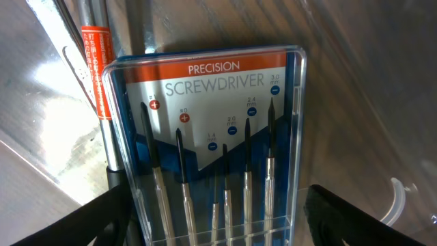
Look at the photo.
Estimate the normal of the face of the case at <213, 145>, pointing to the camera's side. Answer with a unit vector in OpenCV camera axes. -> [0.12, 0.30, -0.95]
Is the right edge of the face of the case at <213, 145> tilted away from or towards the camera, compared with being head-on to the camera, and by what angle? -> 6° away
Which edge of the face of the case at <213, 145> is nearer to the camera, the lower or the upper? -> Upper
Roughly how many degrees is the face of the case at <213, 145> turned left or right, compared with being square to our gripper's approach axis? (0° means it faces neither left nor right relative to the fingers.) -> 7° right
